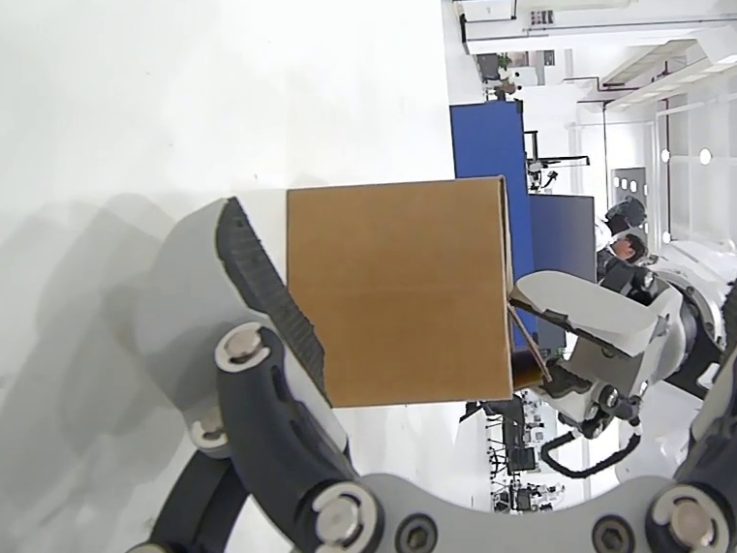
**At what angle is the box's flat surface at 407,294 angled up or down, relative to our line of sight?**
Down by 3°

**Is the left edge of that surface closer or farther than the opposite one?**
Farther

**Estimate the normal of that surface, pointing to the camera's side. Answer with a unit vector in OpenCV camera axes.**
[-0.29, 0.01, -0.96]

